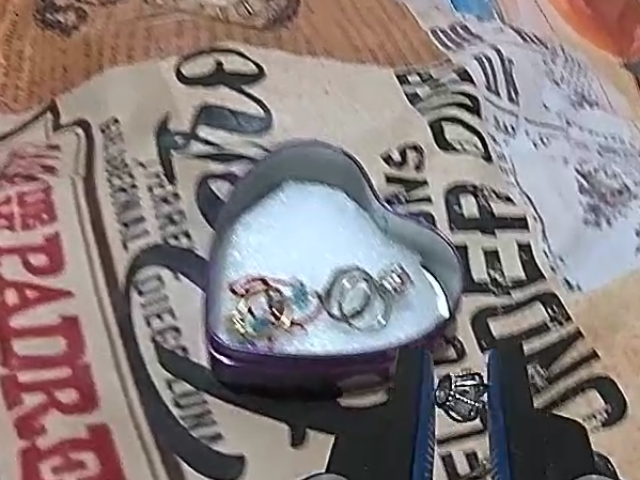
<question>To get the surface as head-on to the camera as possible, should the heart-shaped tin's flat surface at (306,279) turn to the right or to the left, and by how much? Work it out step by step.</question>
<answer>Normal (right, down, forward): [0.08, -0.59, -0.80]
Result: turn it 4° to the left</answer>
